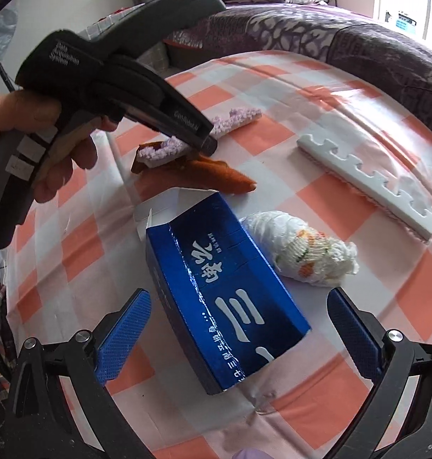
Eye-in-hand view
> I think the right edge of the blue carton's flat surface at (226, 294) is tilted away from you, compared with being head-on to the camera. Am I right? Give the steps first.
Normal (right, down, forward): [-0.23, -0.45, -0.86]
Result: no
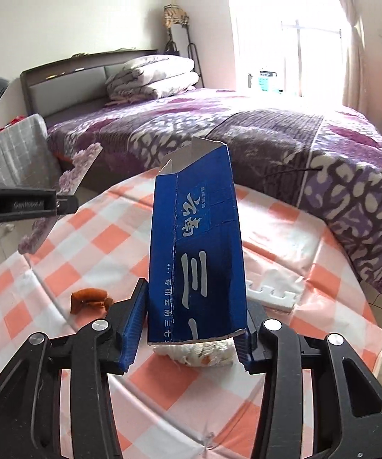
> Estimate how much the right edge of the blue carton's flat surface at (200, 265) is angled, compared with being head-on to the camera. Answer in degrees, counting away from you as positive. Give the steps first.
Normal (right, down, forward): [-0.50, -0.34, -0.79]
Result: -28
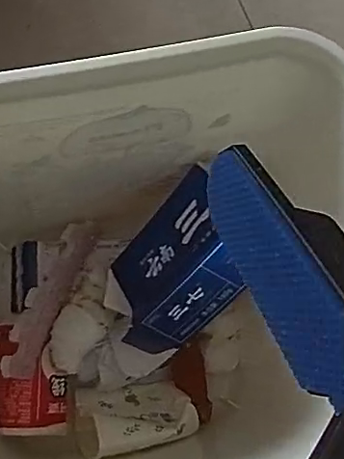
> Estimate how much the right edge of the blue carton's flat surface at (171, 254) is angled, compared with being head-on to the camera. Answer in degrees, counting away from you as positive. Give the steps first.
Normal (right, down, forward): [-0.67, -0.02, -0.74]
Result: -42
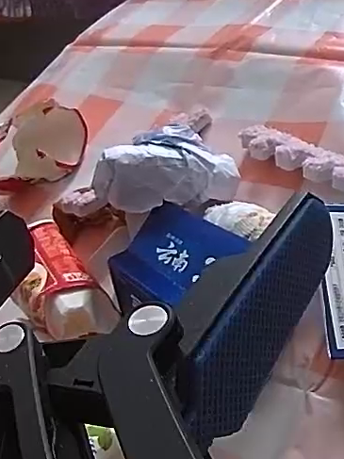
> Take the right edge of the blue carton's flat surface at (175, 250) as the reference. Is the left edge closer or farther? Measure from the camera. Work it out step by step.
Normal (right, down, forward): [-0.53, -0.56, -0.64]
Result: farther
